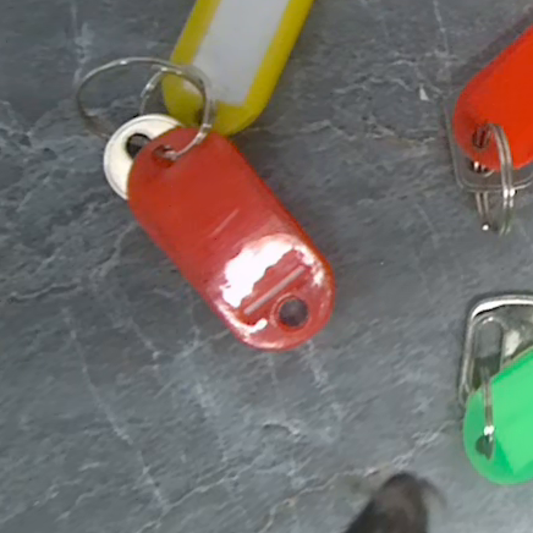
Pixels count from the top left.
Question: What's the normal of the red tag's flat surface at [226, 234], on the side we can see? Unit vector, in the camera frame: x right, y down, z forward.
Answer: [-0.12, 0.24, -0.96]

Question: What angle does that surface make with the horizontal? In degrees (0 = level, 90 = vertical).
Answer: 8 deg

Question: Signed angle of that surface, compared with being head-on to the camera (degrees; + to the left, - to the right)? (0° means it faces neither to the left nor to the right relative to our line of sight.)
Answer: 9

